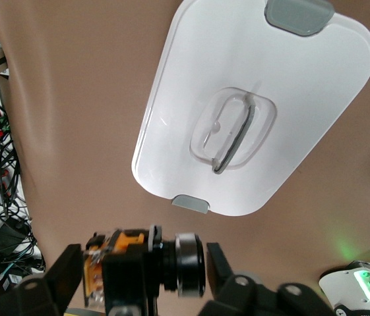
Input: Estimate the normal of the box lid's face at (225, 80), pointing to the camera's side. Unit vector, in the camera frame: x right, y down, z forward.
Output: x=-0.04, y=0.61, z=-0.79
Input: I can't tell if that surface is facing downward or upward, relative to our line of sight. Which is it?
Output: down
